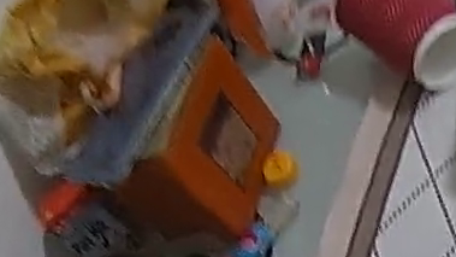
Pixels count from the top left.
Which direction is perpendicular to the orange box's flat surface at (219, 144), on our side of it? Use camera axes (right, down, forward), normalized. x=0.78, y=-0.09, z=-0.62
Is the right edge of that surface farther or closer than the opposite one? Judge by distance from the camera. Farther.
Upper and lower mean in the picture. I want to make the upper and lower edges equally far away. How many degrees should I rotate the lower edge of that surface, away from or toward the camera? Turn it away from the camera by 7°.
